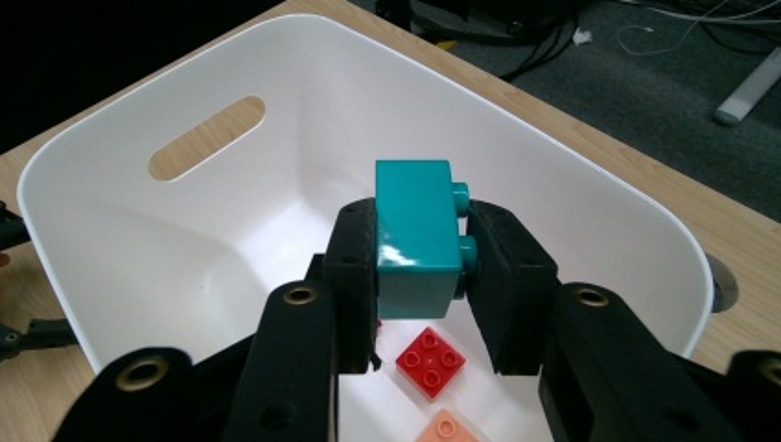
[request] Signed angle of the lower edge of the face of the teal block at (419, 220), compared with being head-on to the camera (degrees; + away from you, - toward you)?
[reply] -38
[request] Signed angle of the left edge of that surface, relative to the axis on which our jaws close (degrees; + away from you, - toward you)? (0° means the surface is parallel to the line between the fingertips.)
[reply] 0
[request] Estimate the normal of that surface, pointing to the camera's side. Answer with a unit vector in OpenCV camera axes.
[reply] x=0.01, y=-0.61, z=-0.79
